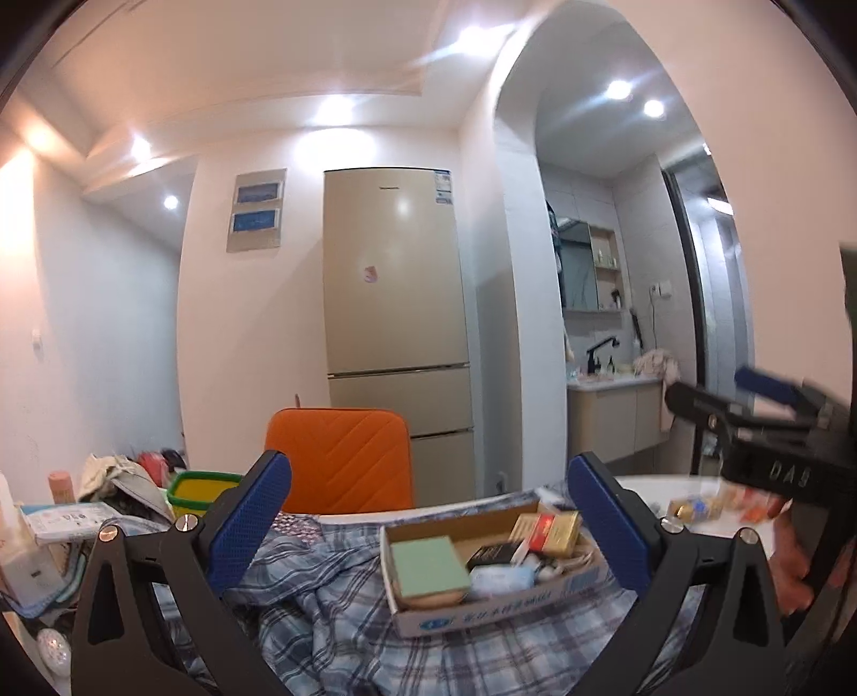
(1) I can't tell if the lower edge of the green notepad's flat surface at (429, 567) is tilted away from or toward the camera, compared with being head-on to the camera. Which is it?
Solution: toward the camera
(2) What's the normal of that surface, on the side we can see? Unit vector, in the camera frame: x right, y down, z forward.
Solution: [-0.02, -0.99, -0.11]
